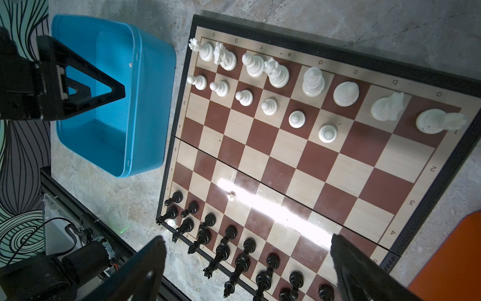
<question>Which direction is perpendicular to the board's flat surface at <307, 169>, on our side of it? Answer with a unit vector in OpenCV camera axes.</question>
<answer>x=-0.41, y=0.15, z=-0.90</answer>
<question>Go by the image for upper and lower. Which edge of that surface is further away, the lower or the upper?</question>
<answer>the lower edge</answer>
